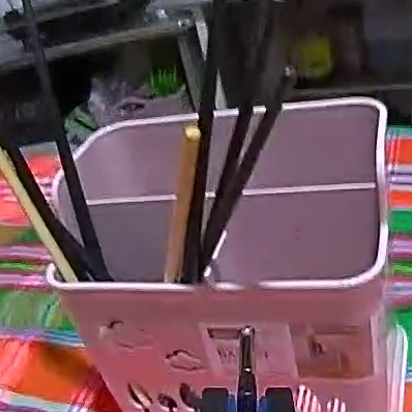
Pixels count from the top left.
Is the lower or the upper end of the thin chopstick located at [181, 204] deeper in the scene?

Lower.

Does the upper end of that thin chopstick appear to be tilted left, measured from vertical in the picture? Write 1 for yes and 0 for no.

0

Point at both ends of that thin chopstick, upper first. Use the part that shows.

[194, 125] and [170, 282]

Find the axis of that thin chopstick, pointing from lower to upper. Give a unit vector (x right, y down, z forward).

(0.13, -0.69, -0.71)

